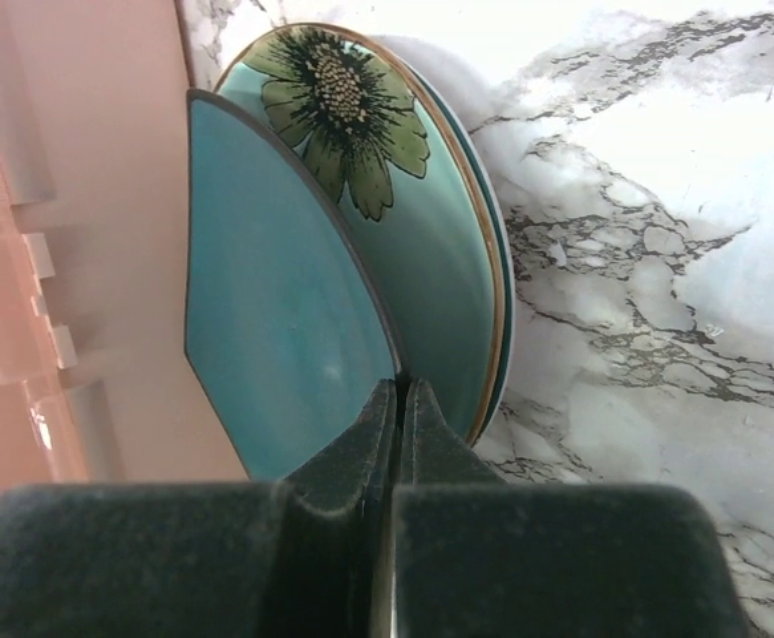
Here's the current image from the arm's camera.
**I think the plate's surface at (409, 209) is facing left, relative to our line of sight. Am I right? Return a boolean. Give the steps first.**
Normal (right, down, forward): (-0.71, 0.20, -0.67)
Result: true

